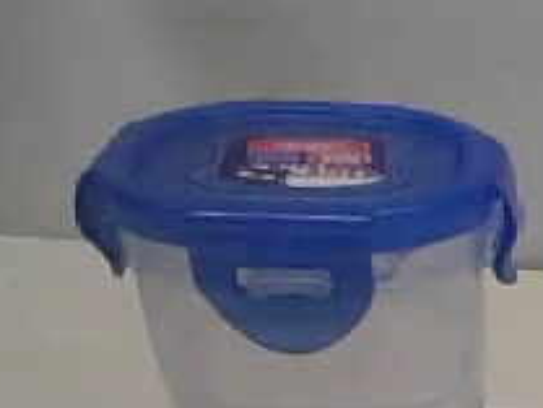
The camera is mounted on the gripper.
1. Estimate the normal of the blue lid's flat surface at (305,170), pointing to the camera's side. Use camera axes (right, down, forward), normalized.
x=-0.08, y=-0.94, z=-0.32
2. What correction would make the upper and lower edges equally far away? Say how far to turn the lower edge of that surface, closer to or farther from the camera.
turn it 72 deg farther from the camera
